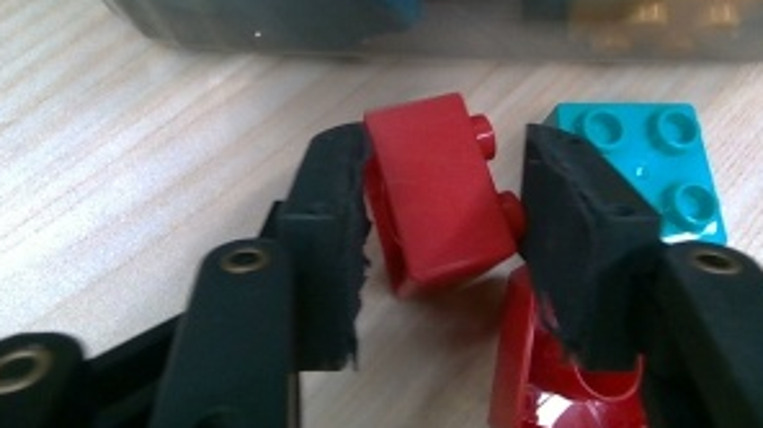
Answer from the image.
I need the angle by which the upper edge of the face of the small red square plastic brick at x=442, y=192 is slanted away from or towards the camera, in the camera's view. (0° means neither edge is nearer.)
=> 21° away
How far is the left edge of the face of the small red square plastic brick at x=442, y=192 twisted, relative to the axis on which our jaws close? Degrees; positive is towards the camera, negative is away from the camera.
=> 1
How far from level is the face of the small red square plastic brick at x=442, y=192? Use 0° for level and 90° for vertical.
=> 5°
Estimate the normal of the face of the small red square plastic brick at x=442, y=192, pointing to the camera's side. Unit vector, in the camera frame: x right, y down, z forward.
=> (0.00, -0.32, -0.95)
